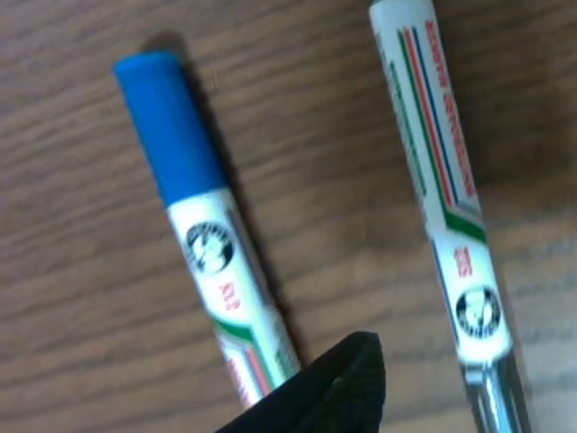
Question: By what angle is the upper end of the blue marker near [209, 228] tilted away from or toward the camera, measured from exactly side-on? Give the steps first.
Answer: Ends: upper [142, 53]; lower [273, 394]
Axis, lower to upper (right, down, forward): x=-0.34, y=-0.94, z=0.03
Result: 3 degrees away from the camera

